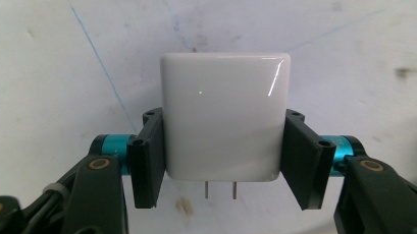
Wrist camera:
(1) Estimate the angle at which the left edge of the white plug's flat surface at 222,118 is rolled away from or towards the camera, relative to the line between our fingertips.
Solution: 1 degree away
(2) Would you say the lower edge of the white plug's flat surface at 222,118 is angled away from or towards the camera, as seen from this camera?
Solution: Away
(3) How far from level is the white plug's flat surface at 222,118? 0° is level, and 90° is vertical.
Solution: 2 degrees
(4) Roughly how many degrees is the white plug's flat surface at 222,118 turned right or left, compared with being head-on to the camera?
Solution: 5 degrees right
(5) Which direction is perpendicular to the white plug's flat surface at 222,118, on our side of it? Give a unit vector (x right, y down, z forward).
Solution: x=0.01, y=0.24, z=-0.97
